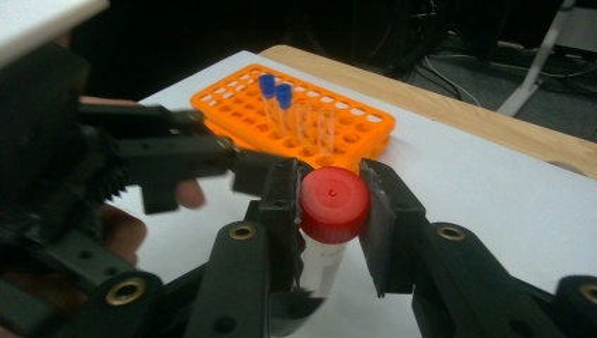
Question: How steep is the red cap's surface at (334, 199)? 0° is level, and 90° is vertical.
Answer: 6 deg

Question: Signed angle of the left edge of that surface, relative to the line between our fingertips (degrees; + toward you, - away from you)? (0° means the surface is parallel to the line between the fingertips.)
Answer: -1

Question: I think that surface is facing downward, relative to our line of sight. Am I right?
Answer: no

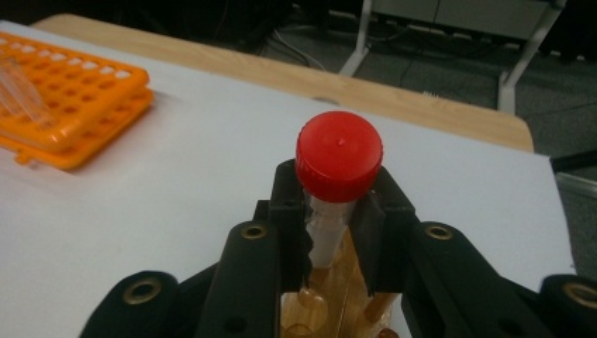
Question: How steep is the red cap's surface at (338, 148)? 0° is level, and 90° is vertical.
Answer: 15 deg

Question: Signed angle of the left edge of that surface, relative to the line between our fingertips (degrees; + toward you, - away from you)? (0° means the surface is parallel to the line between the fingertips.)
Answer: 1

